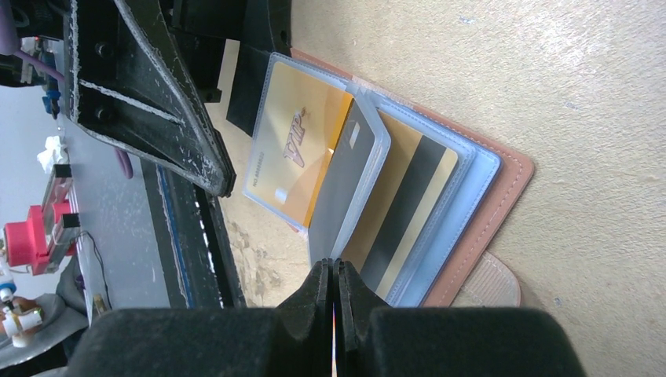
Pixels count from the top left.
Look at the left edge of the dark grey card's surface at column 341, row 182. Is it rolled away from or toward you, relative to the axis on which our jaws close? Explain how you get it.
Normal (right, down, forward): x=-0.92, y=-0.18, z=-0.34
Line between the fingertips: x=1.00, y=0.00, z=0.00
Result: away
